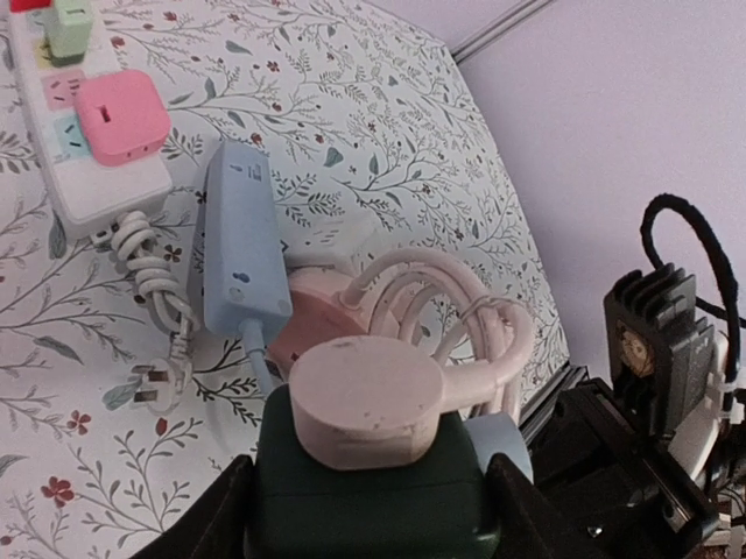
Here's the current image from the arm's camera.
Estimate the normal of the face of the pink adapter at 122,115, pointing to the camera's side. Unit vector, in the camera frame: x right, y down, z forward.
[0.60, -0.22, -0.77]
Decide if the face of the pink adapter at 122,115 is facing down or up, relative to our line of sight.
Up.
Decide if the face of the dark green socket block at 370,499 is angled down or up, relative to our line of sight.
Up.
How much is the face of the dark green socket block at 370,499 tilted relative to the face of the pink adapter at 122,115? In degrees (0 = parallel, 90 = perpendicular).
50 degrees.
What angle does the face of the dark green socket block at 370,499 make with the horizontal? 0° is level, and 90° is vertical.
48 degrees.
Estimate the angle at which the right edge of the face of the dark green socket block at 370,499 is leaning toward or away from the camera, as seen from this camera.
Away by 3 degrees.
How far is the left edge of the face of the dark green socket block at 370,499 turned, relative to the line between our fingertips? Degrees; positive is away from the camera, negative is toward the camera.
-3
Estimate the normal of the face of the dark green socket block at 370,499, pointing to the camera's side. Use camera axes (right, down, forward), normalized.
[0.05, -0.82, -0.57]
